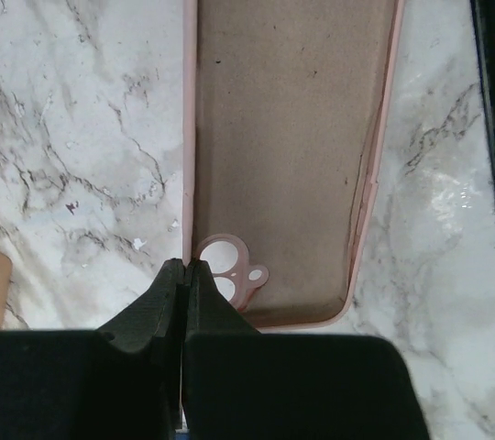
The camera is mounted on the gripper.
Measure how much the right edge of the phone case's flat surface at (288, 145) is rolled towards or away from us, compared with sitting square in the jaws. Away by 5 degrees.
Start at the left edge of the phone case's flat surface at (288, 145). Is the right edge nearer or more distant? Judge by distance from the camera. More distant.
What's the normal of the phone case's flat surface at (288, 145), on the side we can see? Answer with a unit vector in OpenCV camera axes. [0.20, 0.26, -0.95]
